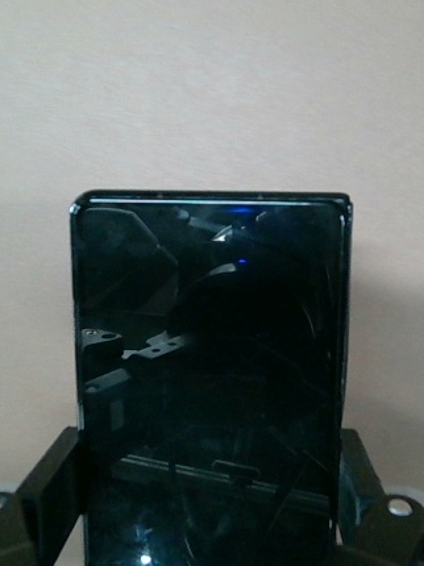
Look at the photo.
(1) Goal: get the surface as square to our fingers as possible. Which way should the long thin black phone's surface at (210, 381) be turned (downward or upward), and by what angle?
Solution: turn it up by 3°
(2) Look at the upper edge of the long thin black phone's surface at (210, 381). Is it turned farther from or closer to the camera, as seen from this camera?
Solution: closer
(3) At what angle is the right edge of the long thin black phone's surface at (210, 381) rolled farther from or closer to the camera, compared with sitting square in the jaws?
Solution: closer by 5°
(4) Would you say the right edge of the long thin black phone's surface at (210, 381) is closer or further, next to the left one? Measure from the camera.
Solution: closer
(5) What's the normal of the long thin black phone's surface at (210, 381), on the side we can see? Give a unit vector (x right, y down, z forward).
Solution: (-0.14, 0.19, -0.97)
